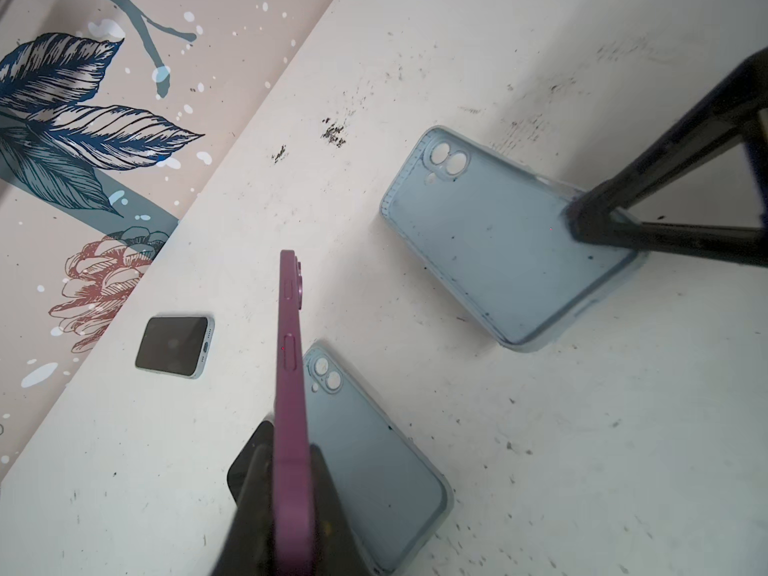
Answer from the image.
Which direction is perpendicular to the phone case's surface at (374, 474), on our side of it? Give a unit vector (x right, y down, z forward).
x=-0.39, y=-0.37, z=-0.84
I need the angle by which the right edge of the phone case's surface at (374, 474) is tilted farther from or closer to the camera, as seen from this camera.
25 degrees closer to the camera.
